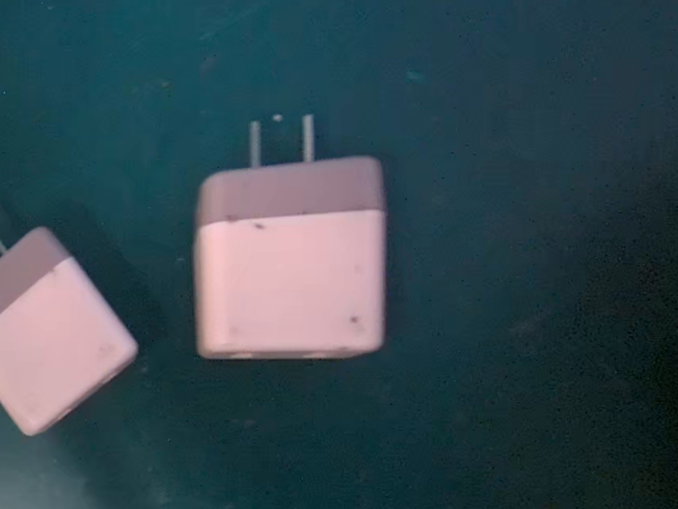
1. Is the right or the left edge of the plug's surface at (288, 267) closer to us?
Left.
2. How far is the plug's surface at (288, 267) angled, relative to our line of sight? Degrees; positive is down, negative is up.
-11
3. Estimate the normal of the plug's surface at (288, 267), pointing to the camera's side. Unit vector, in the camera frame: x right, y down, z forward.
[0.24, -0.19, -0.95]
